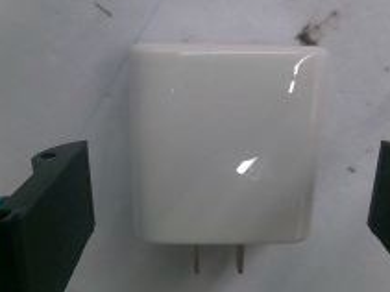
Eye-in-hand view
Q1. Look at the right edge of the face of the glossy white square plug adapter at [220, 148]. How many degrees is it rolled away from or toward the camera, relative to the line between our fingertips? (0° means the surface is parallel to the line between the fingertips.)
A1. Away by 1 degree

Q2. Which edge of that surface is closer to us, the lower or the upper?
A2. Upper

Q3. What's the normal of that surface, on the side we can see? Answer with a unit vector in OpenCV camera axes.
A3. x=0.01, y=0.23, z=-0.97

